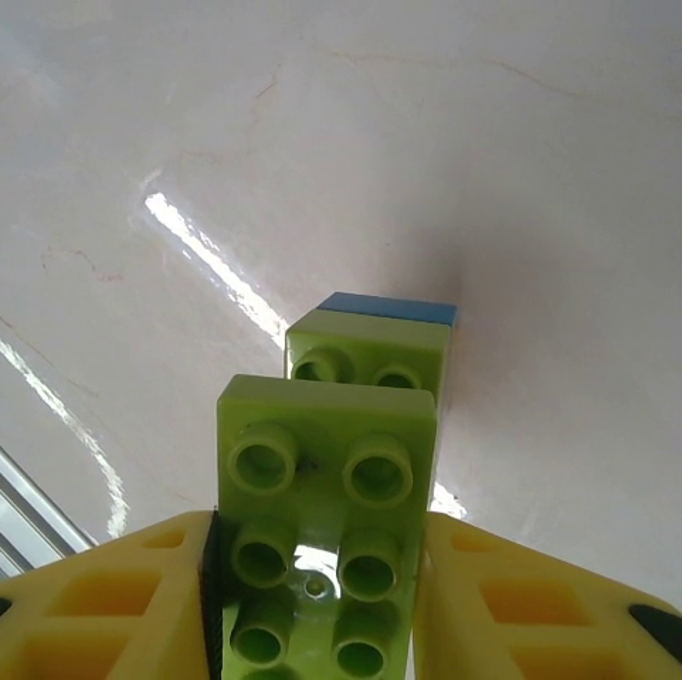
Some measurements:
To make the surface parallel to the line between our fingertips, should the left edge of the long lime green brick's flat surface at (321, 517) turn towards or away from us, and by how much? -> Turn it 7° towards us.
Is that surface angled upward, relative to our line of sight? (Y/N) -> N
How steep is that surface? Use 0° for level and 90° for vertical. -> 9°.
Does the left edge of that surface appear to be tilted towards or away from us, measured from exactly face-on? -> Away from us.
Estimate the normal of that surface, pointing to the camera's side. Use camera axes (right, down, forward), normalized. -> x=-0.08, y=0.24, z=-0.97
